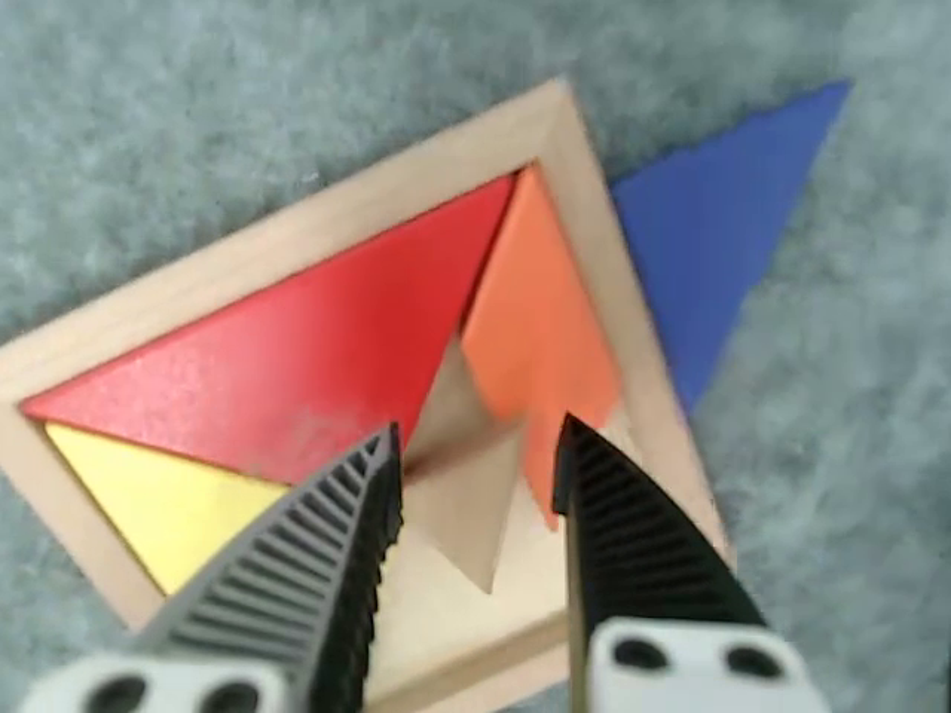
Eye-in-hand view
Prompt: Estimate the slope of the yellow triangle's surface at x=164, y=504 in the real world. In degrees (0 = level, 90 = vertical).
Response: 1 degree.

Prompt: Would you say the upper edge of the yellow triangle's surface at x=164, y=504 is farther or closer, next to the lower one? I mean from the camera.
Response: Closer.

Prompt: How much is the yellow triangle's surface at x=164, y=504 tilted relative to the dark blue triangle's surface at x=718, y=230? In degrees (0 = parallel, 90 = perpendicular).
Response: 1 degree.

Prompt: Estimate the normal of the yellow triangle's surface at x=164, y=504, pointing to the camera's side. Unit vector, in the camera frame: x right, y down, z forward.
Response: [0.02, 0.45, -0.89]

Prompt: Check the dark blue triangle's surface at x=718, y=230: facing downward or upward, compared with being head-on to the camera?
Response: Downward.

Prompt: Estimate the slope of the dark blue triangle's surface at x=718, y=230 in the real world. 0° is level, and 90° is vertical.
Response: 1 degree.

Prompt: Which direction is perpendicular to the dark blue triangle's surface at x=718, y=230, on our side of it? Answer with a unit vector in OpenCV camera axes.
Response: [0.00, 0.46, -0.89]

